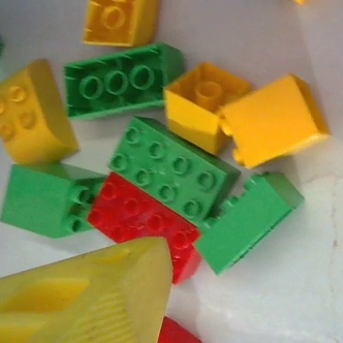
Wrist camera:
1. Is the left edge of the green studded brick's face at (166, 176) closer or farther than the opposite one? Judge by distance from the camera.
Farther.
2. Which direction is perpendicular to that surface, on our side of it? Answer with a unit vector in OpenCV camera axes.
[-0.52, 0.04, -0.85]
